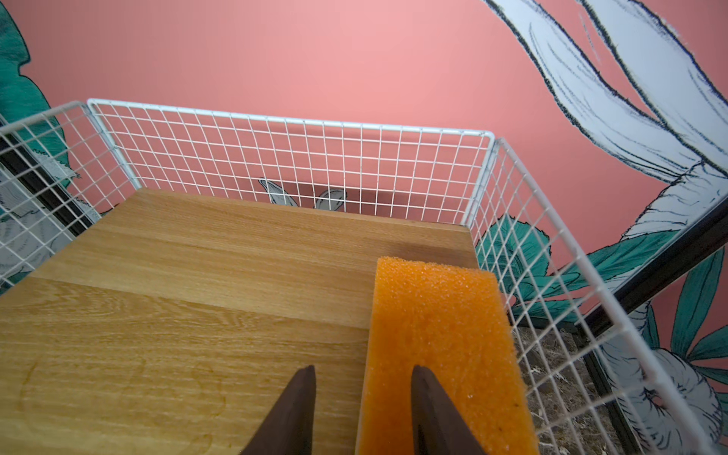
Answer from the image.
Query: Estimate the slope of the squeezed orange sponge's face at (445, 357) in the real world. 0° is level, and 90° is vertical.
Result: 1°
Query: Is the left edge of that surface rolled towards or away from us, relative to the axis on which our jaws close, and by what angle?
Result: 1° towards us
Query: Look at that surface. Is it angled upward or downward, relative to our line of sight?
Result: upward
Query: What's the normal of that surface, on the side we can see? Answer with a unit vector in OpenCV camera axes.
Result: x=0.03, y=-0.74, z=-0.67
